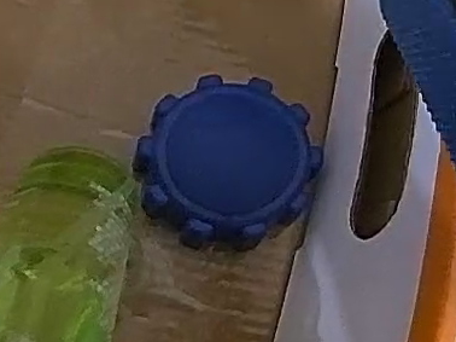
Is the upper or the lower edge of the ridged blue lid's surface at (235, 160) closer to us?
Lower

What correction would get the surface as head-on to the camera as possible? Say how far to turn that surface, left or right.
Turn it 9 degrees left

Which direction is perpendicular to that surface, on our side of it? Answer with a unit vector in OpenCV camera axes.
x=0.14, y=-0.27, z=-0.95

